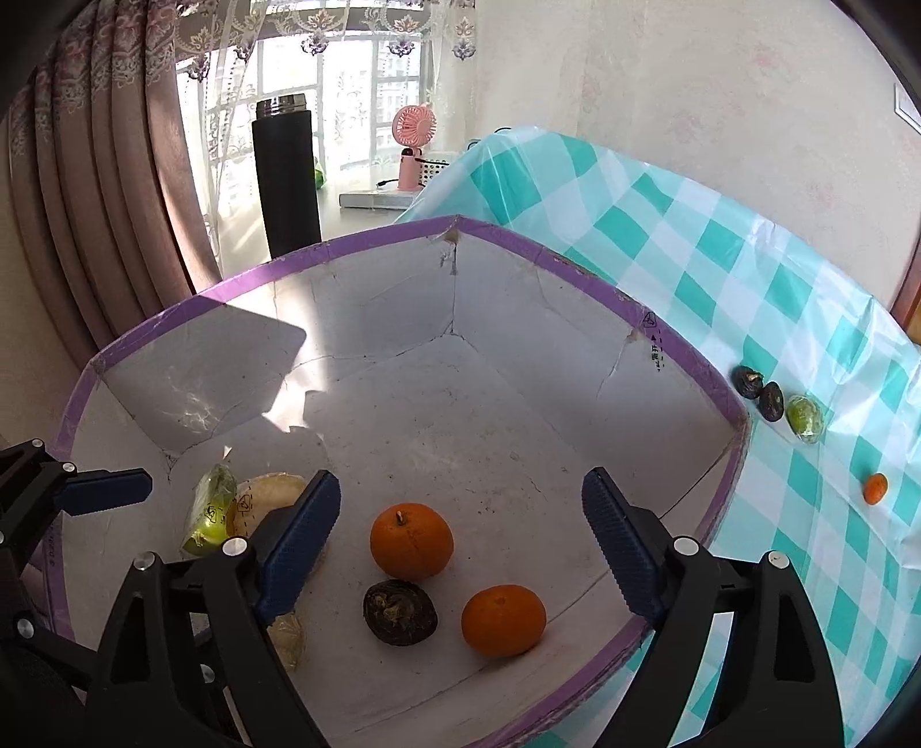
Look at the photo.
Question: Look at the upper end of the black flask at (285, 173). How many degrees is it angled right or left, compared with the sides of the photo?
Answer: 5 degrees left

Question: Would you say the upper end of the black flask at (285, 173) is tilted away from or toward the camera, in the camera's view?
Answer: toward

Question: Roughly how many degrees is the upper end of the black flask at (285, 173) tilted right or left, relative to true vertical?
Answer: 3 degrees right

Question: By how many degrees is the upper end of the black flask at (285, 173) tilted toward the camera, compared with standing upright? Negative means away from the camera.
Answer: -2

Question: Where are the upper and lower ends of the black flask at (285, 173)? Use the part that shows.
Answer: (281, 95) and (295, 252)

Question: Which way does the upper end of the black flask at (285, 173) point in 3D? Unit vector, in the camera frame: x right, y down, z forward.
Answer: x=0.07, y=-0.73, z=-0.68

